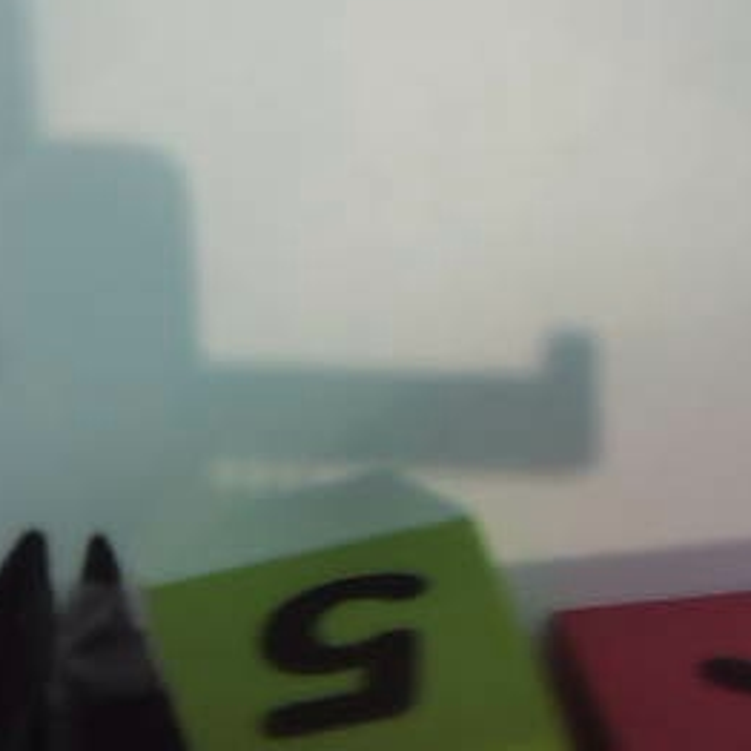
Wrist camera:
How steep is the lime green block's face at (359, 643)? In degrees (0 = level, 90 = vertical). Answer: 88 deg
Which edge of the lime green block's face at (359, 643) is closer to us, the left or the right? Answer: right
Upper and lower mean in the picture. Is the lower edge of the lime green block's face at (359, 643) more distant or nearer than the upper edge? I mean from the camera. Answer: nearer
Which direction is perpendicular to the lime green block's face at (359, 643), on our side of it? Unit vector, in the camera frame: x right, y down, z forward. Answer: x=-0.18, y=-0.92, z=-0.35
